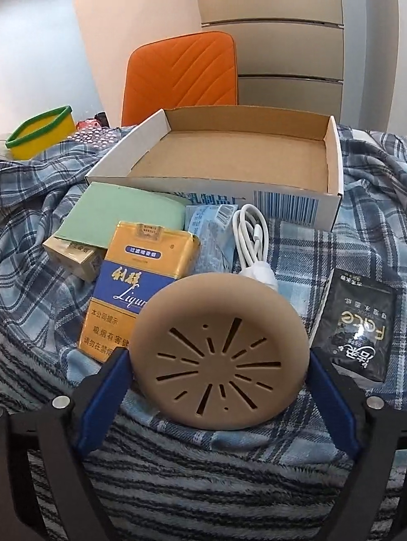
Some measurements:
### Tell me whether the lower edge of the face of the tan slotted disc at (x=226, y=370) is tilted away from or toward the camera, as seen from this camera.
away from the camera

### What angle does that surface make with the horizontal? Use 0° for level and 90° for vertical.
49 degrees

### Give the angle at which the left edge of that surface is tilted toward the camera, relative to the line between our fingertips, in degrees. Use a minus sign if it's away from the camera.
-5

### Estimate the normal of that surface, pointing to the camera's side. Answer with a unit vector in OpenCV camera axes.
x=-0.14, y=0.17, z=-0.98

